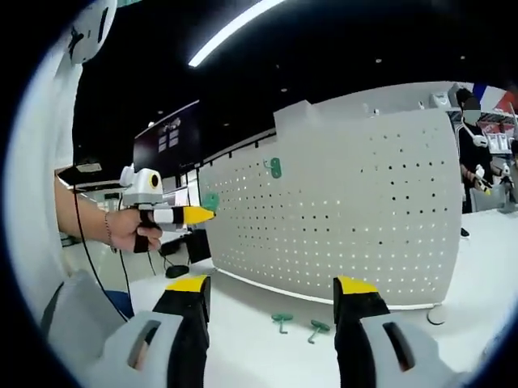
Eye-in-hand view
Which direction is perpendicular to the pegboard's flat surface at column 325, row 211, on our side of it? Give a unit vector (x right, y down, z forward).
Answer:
[-0.66, 0.09, -0.75]
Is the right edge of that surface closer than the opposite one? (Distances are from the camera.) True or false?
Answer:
true
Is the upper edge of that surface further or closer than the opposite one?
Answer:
closer
